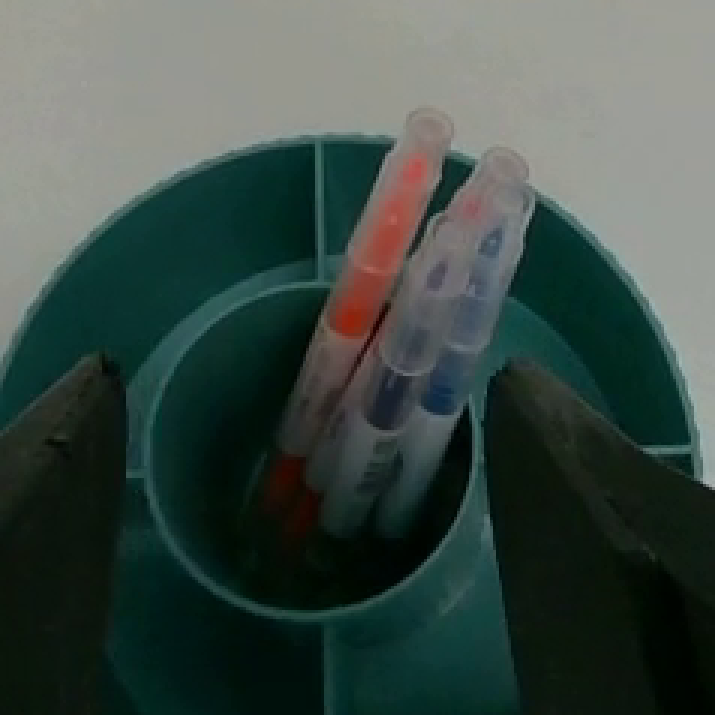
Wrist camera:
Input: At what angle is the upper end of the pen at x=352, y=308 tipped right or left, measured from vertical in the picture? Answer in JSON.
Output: {"direction": "right", "degrees": 23}
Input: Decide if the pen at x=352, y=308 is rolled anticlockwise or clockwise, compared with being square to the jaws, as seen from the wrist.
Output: clockwise
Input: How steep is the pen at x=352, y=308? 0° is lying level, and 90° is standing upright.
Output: 61°
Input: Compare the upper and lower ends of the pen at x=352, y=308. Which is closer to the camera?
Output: upper
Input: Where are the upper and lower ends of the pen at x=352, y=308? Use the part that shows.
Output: x=437, y=110 and x=265, y=510
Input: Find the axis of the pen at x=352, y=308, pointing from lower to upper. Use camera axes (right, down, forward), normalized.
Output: (0.27, -0.58, -0.77)
